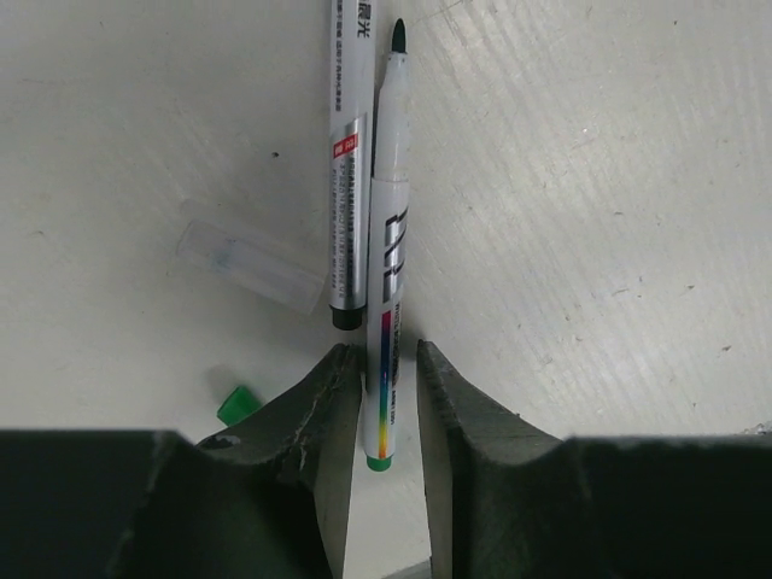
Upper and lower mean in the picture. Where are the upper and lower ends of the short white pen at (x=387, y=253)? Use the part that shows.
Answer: (x=396, y=19) and (x=379, y=471)
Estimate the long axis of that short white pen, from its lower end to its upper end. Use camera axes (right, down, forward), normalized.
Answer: (0.04, -0.94, -0.33)
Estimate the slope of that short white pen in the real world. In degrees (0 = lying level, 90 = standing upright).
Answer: 6 degrees
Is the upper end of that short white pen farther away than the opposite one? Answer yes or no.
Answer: no
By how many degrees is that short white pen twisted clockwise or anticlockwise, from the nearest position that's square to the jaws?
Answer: 2 degrees clockwise
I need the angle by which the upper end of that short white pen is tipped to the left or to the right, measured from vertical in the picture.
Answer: 2 degrees right
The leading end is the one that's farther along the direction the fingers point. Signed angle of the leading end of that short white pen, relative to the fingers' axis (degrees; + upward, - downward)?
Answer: 60
